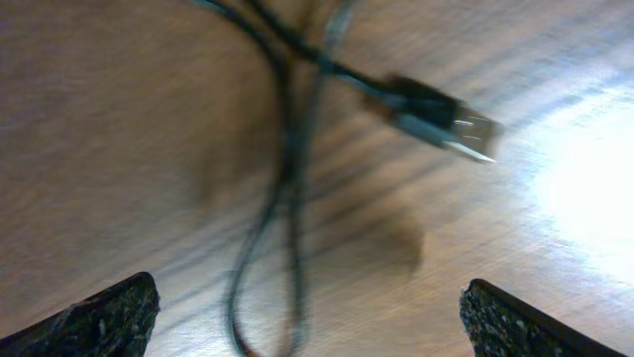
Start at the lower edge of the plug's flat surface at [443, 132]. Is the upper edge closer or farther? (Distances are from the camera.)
Closer
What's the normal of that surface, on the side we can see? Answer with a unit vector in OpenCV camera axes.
(-0.05, 0.35, -0.94)
